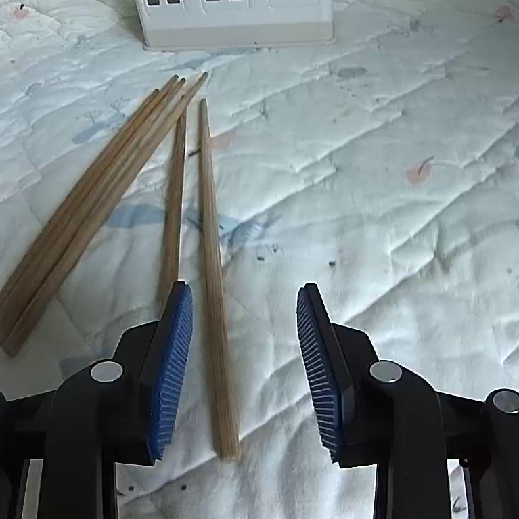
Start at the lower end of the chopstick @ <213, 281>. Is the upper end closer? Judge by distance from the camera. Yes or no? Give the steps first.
Ends: upper <202, 99>; lower <229, 461>
Axis, lower to upper (right, down, forward): x=-0.13, y=-0.77, z=0.62
Result: No
